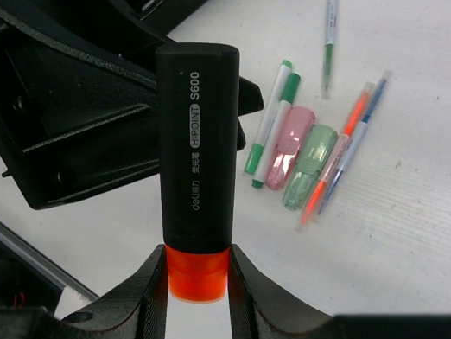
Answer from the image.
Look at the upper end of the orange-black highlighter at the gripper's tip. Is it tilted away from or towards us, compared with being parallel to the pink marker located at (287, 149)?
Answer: Towards
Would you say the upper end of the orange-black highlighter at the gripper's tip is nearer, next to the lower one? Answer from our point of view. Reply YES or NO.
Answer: YES
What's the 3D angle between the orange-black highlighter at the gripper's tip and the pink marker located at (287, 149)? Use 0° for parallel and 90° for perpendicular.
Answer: 29 degrees
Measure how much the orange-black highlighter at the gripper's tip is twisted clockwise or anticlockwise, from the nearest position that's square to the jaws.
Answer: 0 degrees
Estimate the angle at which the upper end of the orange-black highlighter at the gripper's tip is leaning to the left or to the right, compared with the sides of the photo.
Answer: 0 degrees
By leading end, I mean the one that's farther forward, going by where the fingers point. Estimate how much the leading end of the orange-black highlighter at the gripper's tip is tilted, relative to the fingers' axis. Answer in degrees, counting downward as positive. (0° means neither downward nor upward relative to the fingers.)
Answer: -66
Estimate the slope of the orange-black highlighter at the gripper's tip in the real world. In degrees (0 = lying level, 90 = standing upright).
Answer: 30 degrees
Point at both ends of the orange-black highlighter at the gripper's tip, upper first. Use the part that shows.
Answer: (197, 43) and (197, 302)
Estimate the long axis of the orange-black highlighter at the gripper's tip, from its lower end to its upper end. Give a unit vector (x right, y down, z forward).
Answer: [0.03, -0.94, -0.34]
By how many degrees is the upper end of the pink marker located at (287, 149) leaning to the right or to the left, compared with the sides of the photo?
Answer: Right by 21 degrees
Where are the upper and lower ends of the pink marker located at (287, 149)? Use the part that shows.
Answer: (303, 107) and (272, 189)
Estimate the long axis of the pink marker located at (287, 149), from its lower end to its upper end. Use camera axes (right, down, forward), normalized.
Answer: [0.35, -0.94, 0.04]
